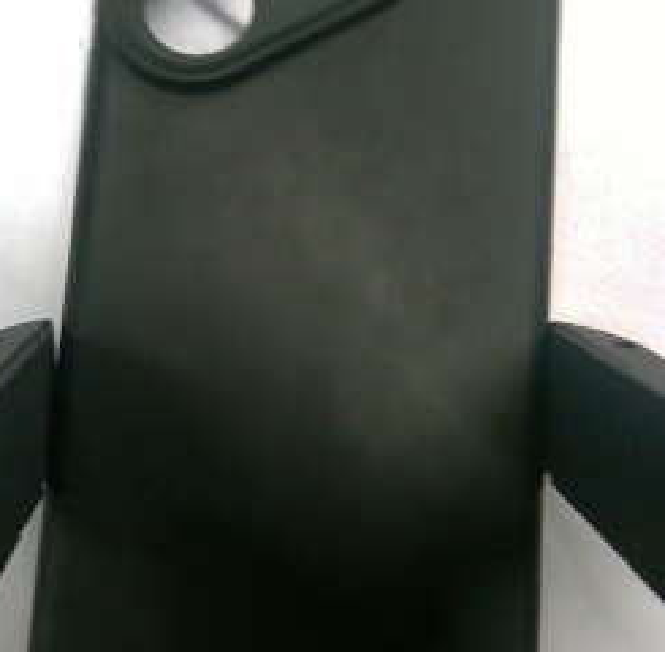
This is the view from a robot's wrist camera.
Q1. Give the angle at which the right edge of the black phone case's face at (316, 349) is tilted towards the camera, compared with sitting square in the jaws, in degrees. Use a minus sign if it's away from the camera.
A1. 2

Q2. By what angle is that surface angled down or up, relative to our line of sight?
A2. 1° up

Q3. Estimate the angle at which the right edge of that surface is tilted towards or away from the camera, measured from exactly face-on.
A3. 6° away

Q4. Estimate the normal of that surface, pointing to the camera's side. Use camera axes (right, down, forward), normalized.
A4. x=0.13, y=-0.05, z=-0.99

